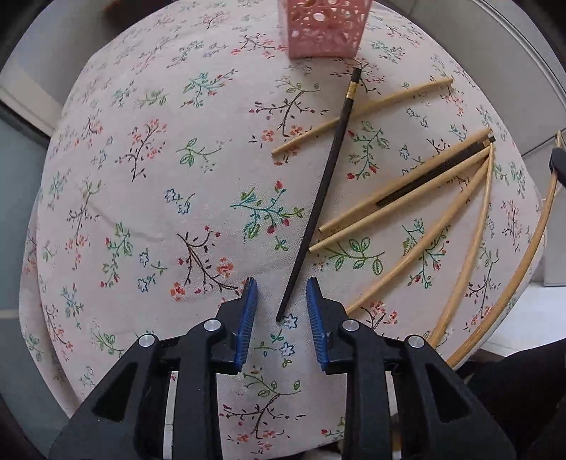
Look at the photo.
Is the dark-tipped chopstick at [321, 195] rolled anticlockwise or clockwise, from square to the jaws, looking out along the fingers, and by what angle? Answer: Clockwise by 20°
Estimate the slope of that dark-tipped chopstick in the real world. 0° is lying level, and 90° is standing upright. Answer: 1°
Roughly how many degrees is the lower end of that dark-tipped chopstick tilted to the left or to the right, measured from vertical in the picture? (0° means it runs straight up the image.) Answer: Left by 18°
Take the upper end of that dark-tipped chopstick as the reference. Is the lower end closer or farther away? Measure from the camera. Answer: Closer
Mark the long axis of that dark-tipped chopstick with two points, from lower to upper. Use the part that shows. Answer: [277, 321] and [357, 68]
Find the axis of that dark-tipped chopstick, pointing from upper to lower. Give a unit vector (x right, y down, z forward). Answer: x=-0.33, y=0.94, z=-0.13
